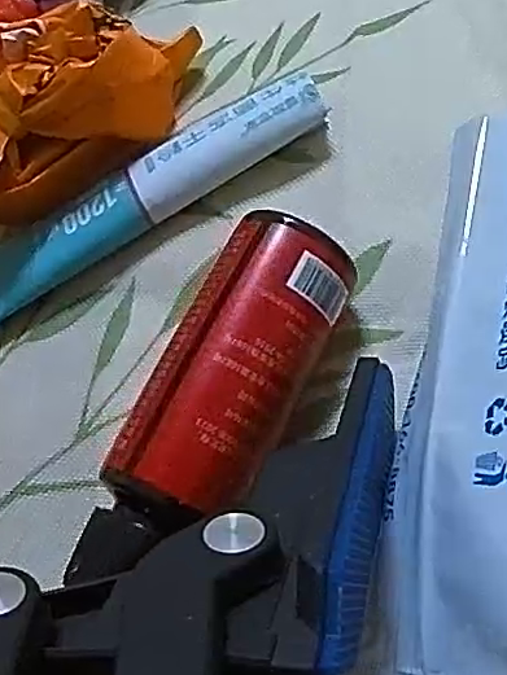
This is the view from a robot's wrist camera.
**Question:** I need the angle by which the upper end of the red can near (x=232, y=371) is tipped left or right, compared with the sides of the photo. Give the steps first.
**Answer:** Ends: upper (x=316, y=229); lower (x=152, y=514)
Result: 30 deg right.

